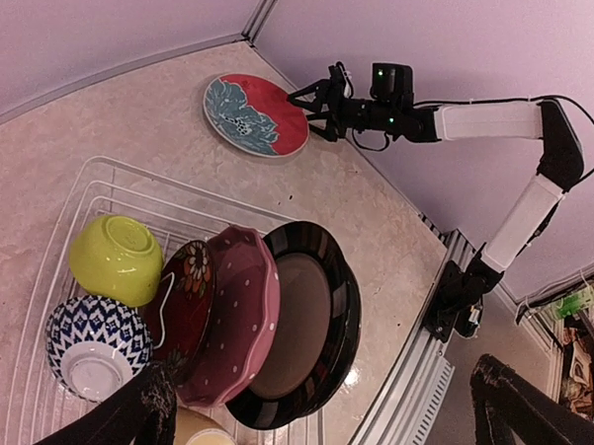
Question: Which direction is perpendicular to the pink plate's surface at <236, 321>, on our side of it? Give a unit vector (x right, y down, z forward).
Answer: (-0.63, -0.40, -0.67)

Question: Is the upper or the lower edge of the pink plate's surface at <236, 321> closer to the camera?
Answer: lower

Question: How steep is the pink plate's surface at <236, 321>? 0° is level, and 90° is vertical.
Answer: 66 degrees

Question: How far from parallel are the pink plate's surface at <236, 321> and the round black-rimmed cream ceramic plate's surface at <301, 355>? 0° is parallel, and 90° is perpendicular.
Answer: 13 degrees

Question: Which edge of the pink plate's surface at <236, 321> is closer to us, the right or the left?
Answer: right

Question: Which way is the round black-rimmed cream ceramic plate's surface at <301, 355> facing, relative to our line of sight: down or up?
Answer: up

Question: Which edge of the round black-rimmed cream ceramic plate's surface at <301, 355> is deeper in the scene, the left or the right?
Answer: left

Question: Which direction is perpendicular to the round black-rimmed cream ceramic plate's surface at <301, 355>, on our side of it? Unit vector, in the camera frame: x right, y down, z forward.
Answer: (-0.74, -0.46, -0.48)

